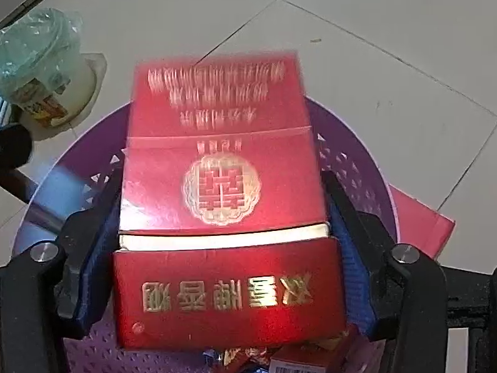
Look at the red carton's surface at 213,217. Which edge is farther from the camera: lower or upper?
Upper.
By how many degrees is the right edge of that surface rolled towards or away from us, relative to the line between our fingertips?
1° towards.
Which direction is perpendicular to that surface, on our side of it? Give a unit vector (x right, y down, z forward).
(0.05, -0.36, -0.93)
